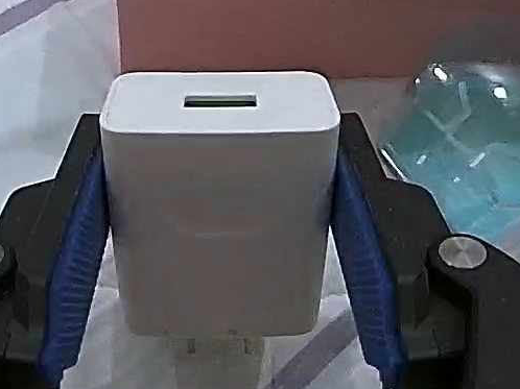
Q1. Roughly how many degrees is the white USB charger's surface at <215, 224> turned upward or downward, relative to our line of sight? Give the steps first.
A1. Normal (right, down, forward): [0.07, 0.60, -0.80]
Result: 39° down

